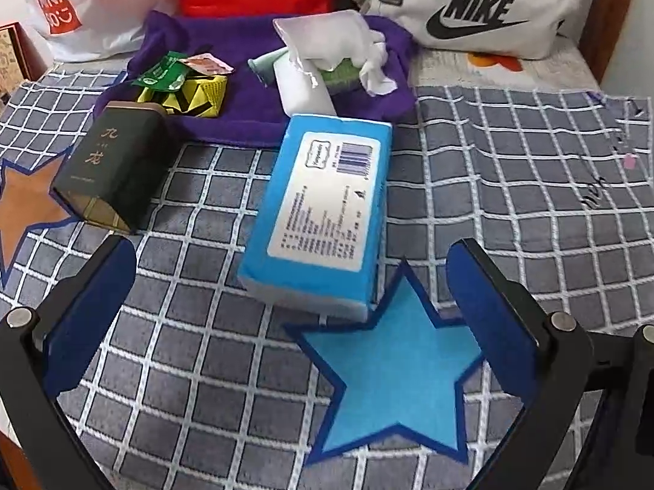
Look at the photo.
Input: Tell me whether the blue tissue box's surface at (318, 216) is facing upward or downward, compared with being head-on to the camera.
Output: up
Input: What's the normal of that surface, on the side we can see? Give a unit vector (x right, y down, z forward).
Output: [-0.04, -0.42, -0.91]
